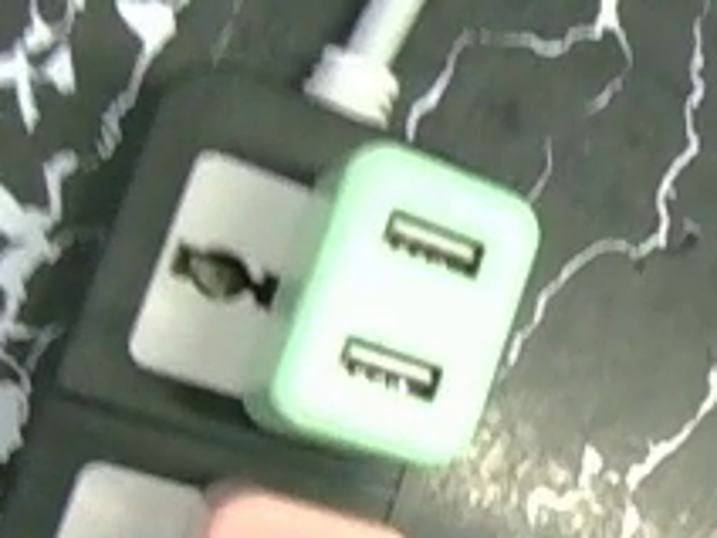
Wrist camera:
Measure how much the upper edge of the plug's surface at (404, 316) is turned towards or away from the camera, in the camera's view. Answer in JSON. {"direction": "away", "degrees": 3}
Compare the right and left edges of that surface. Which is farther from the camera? The right edge.
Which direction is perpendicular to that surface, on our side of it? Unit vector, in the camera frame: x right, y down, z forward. [0.13, -0.08, -0.99]
